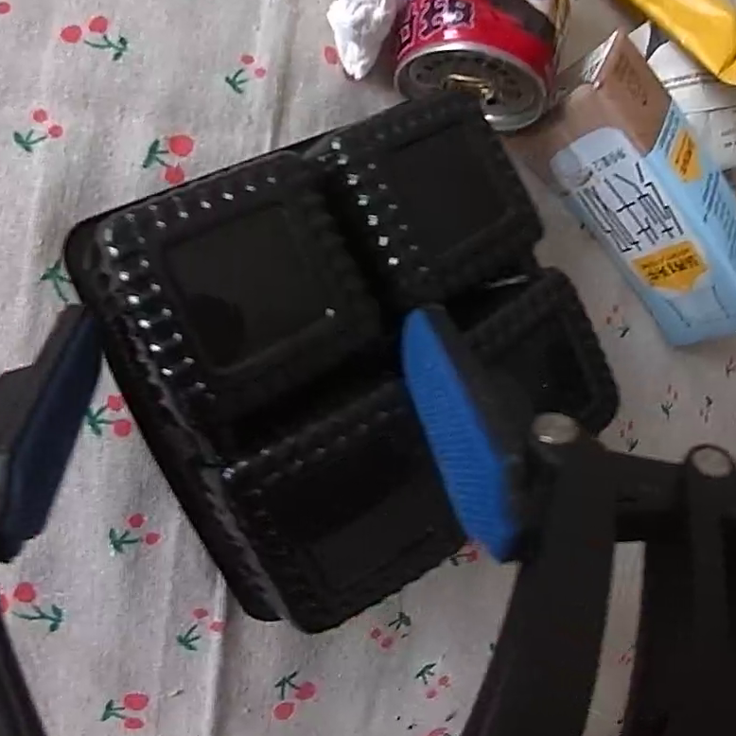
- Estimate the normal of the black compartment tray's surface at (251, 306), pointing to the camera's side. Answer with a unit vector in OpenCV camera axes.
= [0.40, 0.05, -0.92]
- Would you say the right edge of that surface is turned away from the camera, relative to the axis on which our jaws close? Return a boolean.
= True
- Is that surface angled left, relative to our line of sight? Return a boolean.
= False
